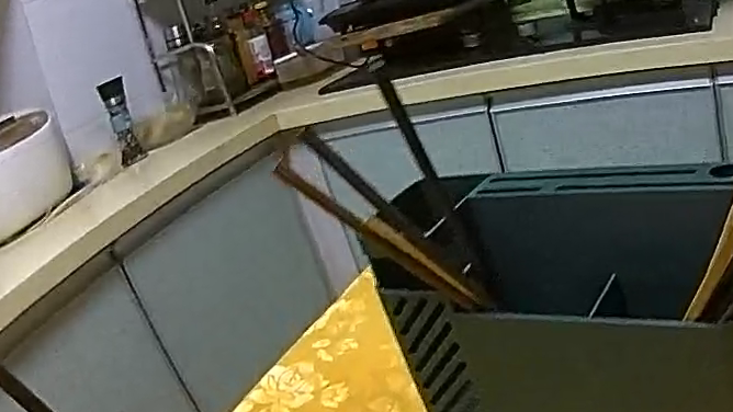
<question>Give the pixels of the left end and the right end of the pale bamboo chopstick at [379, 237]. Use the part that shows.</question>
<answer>[274, 166] and [486, 306]</answer>
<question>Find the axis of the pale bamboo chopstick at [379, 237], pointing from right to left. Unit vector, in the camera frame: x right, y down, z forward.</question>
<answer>x=-0.83, y=-0.55, z=-0.08</answer>
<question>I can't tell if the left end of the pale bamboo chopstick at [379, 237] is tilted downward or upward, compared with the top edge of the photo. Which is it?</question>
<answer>up</answer>
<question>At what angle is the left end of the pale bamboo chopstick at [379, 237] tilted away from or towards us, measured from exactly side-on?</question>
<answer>7° towards</answer>
